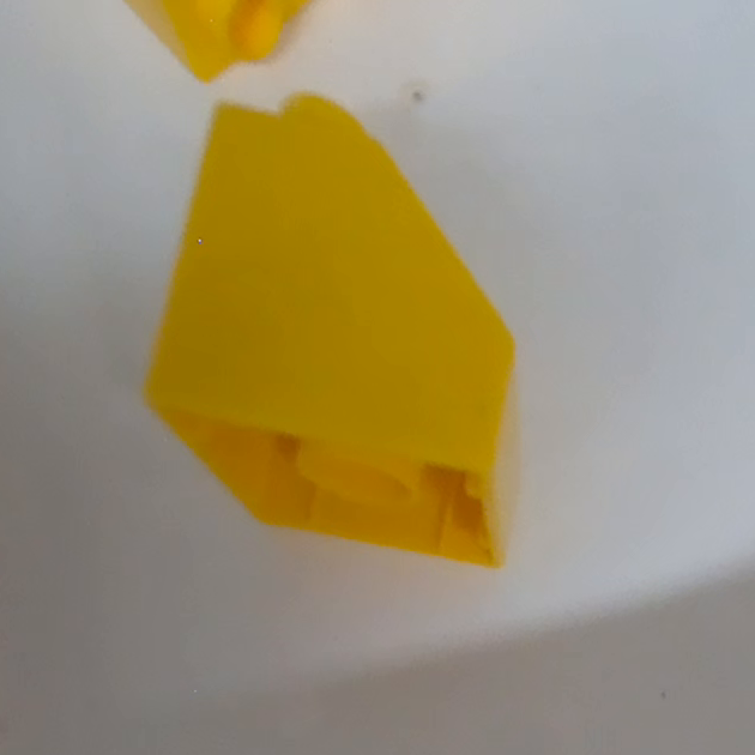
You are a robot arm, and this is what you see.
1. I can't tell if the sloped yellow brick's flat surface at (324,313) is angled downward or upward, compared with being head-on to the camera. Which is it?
Up.
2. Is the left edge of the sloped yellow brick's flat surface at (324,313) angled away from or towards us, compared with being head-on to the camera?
Away.
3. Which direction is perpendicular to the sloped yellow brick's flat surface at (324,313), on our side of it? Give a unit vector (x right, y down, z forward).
(-0.12, -0.42, -0.90)
